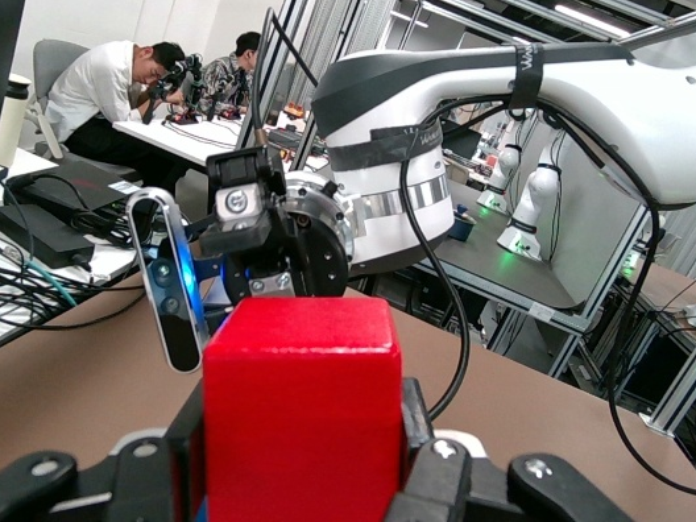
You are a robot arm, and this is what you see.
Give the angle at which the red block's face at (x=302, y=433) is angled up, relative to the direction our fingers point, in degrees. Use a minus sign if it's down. 0
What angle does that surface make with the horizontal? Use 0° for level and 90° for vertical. 80°.
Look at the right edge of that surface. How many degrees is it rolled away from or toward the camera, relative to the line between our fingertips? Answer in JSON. {"direction": "away", "degrees": 1}
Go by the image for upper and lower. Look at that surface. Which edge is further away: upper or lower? Lower.
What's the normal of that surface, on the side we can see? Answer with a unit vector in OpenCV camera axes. (0.03, 0.19, -0.98)
